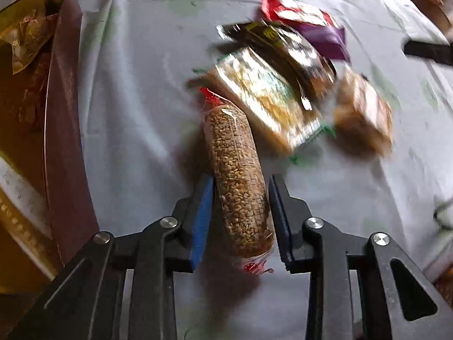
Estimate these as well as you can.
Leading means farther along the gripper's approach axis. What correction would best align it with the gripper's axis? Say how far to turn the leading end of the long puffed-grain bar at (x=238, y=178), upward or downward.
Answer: Turn it downward by 42°.
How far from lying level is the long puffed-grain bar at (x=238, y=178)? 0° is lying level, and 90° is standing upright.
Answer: 7°.
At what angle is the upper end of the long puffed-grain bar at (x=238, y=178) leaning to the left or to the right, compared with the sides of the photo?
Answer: To the left by 13°.
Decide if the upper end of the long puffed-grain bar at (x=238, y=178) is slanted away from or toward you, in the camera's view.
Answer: Away from me.
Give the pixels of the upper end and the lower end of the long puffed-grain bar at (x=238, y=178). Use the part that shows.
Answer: (x=221, y=100) and (x=256, y=256)
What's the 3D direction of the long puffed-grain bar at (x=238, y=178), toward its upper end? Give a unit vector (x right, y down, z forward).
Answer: x=-0.18, y=-0.92, z=0.35
